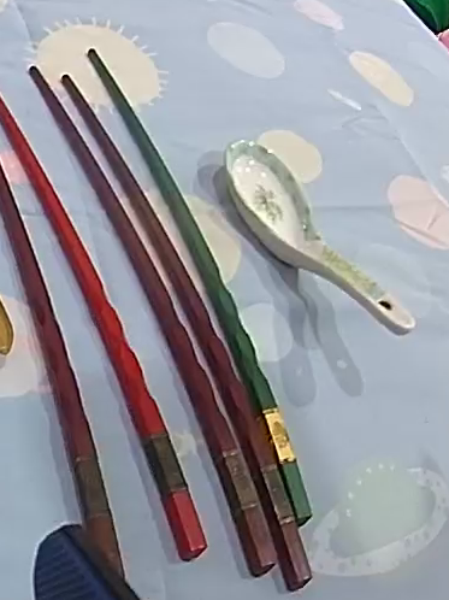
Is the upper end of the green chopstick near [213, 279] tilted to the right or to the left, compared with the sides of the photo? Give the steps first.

Ends: upper [87, 51]; lower [304, 523]
Result: To the left.

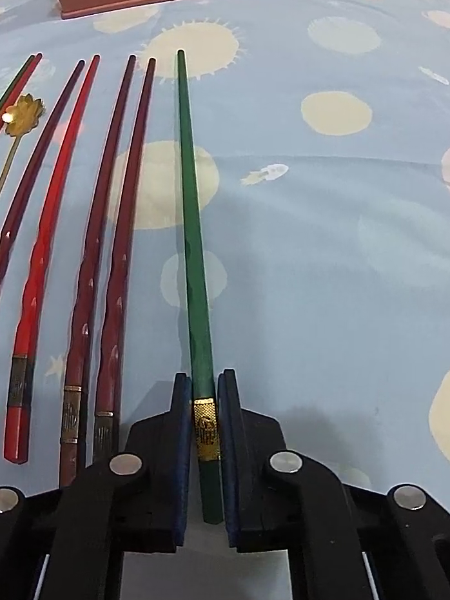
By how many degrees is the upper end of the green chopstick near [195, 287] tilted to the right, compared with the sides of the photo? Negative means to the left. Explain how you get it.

Ends: upper [180, 49]; lower [214, 523]
Result: -4

